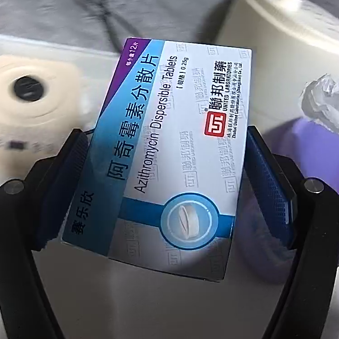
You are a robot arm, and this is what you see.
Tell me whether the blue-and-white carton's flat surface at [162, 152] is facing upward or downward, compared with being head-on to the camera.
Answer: up
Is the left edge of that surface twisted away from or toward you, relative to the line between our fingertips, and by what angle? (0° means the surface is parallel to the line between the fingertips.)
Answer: away by 5°
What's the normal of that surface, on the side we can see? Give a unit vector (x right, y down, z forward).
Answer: x=-0.04, y=-0.24, z=-0.97
